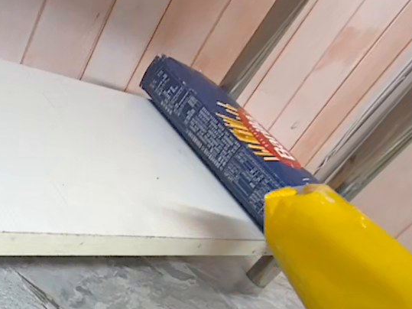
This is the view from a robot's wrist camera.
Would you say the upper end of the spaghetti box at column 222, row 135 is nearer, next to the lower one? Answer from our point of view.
no
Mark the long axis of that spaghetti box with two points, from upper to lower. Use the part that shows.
column 151, row 62 and column 292, row 208
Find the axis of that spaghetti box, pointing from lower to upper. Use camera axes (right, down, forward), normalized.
x=-0.61, y=-0.62, z=0.50
